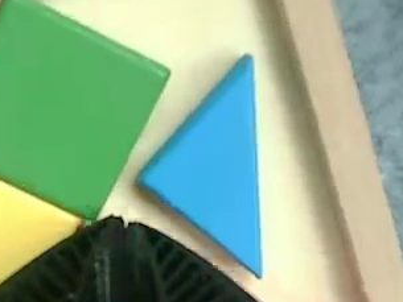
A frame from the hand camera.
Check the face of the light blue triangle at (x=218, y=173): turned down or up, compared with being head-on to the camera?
Down

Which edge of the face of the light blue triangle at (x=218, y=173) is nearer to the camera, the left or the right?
The left edge

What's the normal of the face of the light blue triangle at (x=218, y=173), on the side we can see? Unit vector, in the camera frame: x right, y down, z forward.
(0.14, 0.15, -0.98)

